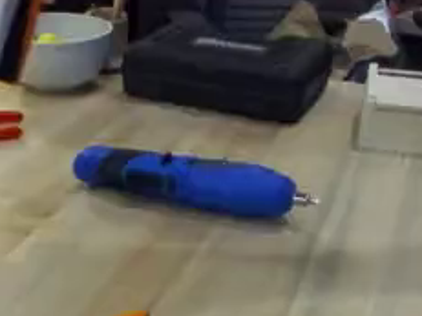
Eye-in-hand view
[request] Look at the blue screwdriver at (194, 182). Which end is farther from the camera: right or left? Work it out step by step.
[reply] Ends: left (73, 163); right (317, 200)
Axis, right to left (right, down, forward): x=-0.95, y=-0.14, z=0.28
Result: the left end
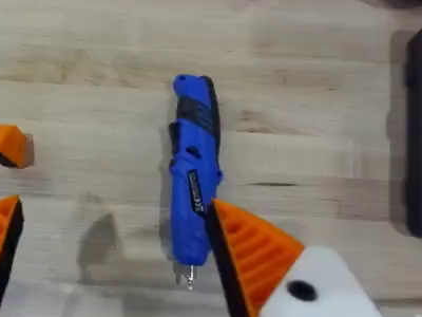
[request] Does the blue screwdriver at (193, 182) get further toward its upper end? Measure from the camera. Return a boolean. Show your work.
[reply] Ends: upper (200, 75); lower (185, 288)
Axis, lower to upper (right, down, forward): x=0.05, y=-0.96, z=0.27
Result: true
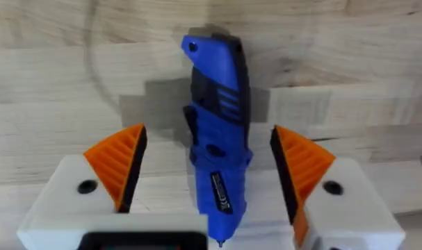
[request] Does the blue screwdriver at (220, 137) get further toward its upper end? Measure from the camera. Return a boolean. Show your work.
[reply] Ends: upper (220, 33); lower (220, 246)
Axis, lower to upper (right, down, forward): x=-0.01, y=-0.92, z=-0.40
Result: false
